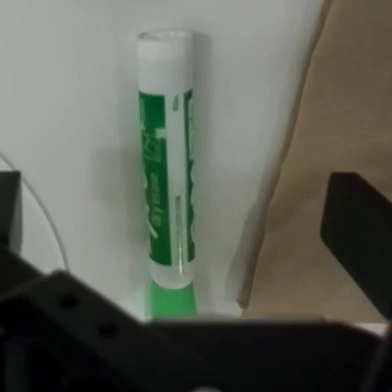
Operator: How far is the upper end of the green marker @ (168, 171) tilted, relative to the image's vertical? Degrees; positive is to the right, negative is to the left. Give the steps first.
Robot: Ends: upper (163, 30); lower (175, 317)
Result: -2
